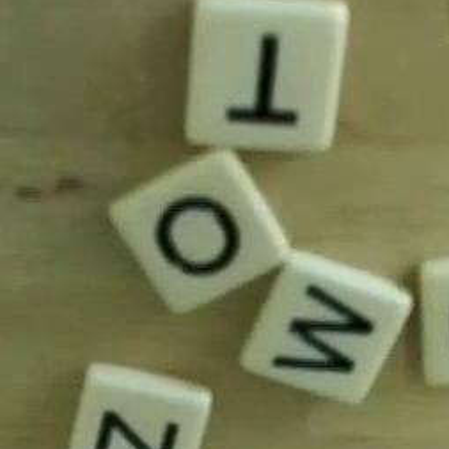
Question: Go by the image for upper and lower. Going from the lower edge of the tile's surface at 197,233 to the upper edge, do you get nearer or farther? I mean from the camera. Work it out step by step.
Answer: Normal (right, down, forward): x=0.01, y=0.42, z=-0.91
Result: Nearer.

